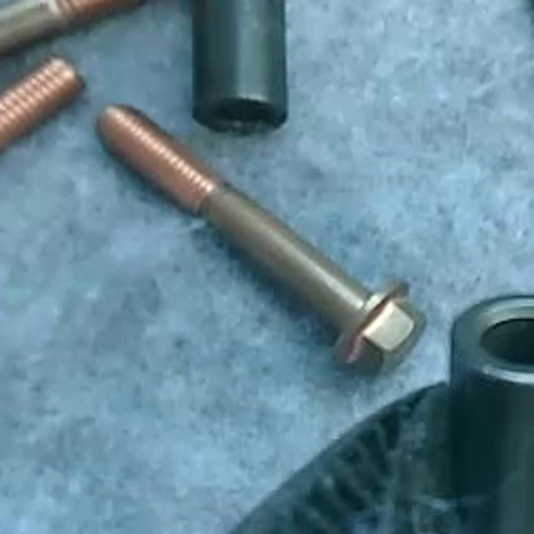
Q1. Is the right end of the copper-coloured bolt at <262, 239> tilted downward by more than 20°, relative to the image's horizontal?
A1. yes

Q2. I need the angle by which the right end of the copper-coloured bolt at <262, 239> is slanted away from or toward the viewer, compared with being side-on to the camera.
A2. 22° toward

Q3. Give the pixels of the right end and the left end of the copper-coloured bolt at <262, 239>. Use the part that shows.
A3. <407, 352> and <100, 114>

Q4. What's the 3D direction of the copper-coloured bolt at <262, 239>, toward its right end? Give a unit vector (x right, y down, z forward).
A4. (0.72, 0.60, -0.35)

